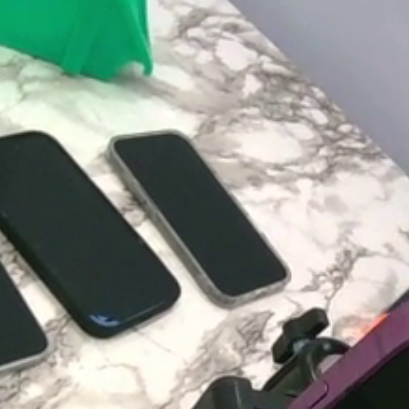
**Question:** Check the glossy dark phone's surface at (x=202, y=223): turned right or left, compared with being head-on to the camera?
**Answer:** right

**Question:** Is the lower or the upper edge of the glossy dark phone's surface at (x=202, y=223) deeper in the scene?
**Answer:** the upper edge

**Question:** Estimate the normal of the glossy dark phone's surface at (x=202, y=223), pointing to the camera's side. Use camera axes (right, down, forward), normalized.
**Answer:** (0.42, -0.68, -0.60)

